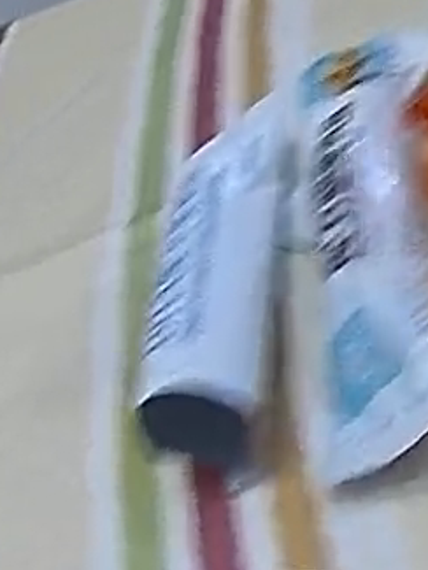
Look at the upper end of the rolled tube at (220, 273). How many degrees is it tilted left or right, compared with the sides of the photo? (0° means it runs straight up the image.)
Right by 12 degrees.
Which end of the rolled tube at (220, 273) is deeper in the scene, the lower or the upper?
Upper.
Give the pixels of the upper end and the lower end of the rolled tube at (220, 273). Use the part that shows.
(265, 86) and (187, 462)
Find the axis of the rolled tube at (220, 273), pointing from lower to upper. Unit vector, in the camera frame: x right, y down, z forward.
x=0.14, y=-0.56, z=0.81
